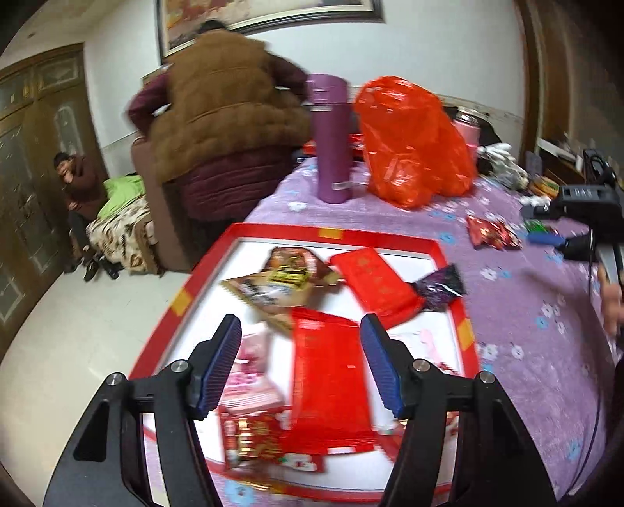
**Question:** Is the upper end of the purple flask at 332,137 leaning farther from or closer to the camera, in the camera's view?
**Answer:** Closer

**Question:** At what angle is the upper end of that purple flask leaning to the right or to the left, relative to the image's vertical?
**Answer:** 3° left

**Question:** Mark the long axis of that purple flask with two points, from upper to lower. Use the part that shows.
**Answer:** 327,72 and 335,203

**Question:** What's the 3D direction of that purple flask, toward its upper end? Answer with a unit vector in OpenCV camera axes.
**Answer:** (-0.06, -0.79, -0.61)

